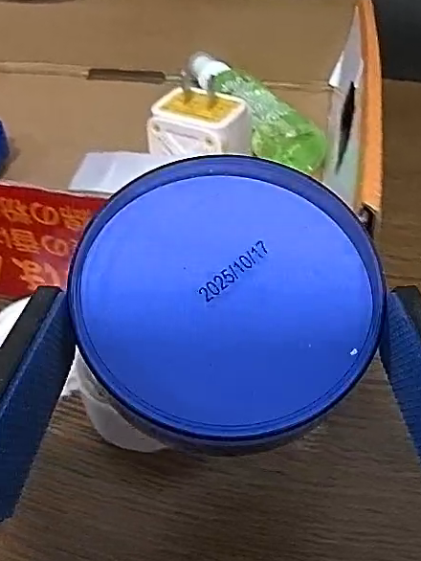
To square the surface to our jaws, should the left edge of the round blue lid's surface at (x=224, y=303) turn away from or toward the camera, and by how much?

Turn it away from the camera by 3°

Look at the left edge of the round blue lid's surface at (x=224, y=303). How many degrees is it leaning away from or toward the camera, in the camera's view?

Toward by 3°

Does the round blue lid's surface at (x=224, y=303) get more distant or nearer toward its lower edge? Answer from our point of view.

Nearer

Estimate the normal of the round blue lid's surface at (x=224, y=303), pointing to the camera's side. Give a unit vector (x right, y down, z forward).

[0.02, -0.44, -0.90]

